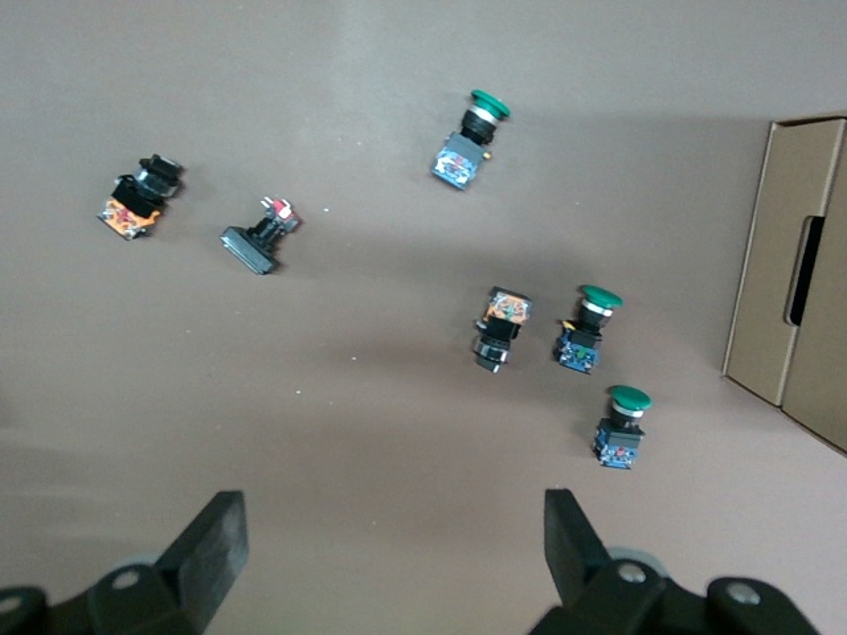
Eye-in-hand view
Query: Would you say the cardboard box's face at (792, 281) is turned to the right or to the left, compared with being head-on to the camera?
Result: Left
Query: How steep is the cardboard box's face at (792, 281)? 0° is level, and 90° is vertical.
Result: 90 deg
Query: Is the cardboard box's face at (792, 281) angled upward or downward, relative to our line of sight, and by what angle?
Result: 5 deg up
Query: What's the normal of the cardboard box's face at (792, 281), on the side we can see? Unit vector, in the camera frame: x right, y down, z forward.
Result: (-1.00, -0.03, -0.01)
